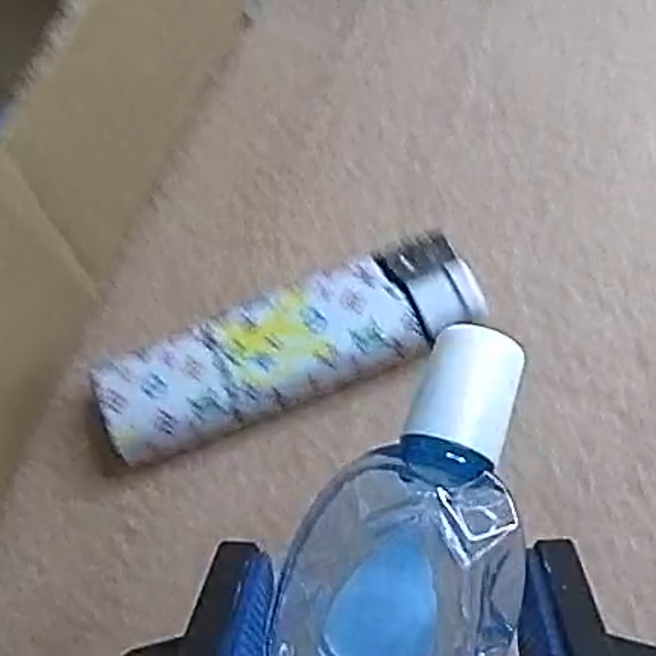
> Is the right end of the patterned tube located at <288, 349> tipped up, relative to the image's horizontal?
yes
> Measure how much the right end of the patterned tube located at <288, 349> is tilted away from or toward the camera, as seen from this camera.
0°
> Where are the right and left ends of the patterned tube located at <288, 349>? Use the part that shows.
<473, 270> and <103, 428>
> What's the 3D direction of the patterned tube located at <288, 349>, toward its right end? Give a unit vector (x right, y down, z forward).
x=0.92, y=-0.39, z=0.04
